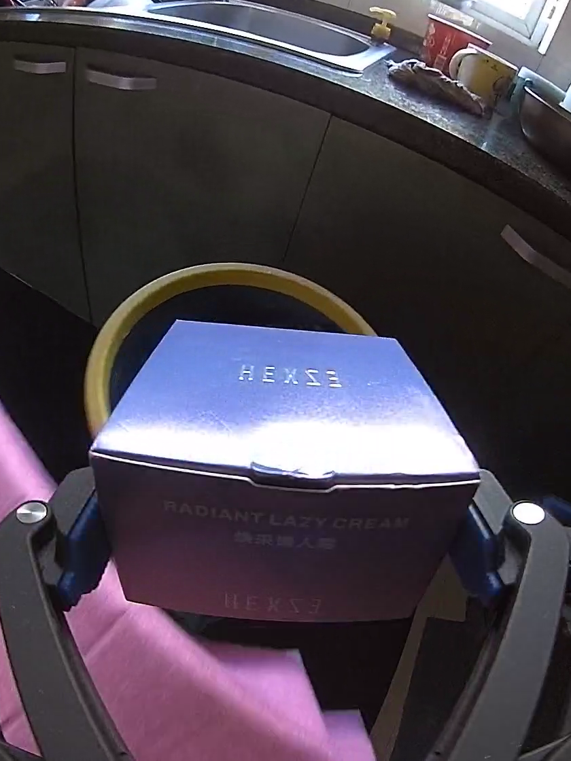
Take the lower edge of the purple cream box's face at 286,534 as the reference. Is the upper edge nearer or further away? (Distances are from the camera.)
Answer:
nearer
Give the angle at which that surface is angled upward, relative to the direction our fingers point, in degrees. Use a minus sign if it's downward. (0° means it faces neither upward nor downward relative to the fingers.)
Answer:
-3
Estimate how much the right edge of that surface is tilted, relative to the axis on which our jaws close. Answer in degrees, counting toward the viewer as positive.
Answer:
2
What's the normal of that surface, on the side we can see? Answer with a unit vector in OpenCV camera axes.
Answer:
x=-0.01, y=0.45, z=-0.89
